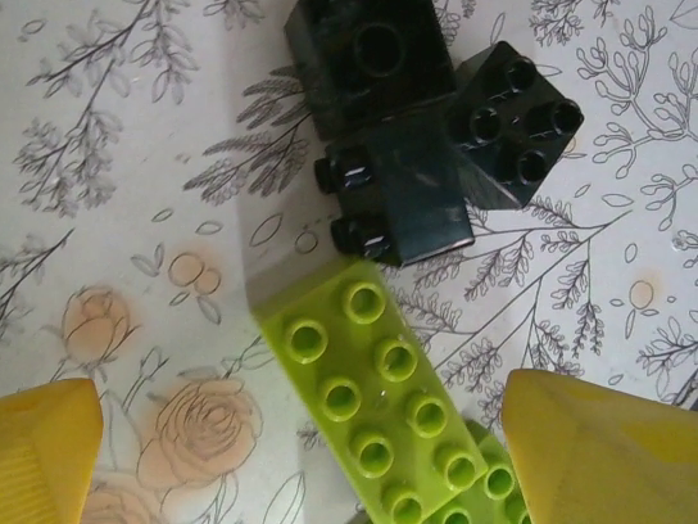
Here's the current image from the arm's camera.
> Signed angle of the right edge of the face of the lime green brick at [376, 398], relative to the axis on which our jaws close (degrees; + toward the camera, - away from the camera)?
-12
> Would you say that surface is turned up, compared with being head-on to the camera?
no
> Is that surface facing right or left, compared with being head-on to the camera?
right
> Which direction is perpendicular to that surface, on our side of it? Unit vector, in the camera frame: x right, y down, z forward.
x=0.31, y=0.08, z=-0.95
